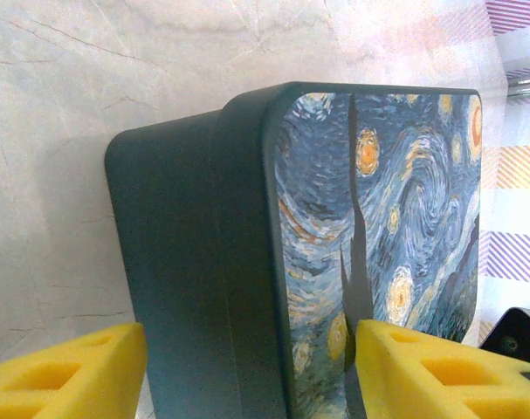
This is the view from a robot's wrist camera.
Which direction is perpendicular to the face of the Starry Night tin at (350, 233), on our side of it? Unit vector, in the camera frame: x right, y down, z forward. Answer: [0.73, 0.07, -0.68]
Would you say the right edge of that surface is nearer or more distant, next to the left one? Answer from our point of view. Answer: more distant
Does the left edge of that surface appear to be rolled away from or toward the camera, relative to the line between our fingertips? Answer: toward
